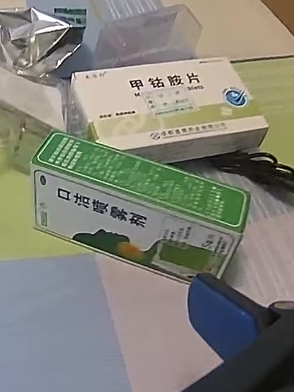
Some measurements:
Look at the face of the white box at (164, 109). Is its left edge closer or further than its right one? Closer
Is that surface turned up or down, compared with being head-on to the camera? Up
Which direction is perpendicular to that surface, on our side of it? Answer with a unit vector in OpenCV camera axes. (0.15, -0.46, -0.87)
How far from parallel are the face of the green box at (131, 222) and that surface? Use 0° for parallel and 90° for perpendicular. 77°
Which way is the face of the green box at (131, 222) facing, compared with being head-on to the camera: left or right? Left
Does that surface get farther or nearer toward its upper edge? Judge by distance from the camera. Nearer
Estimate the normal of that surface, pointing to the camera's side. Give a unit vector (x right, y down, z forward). (-0.31, 0.68, -0.67)
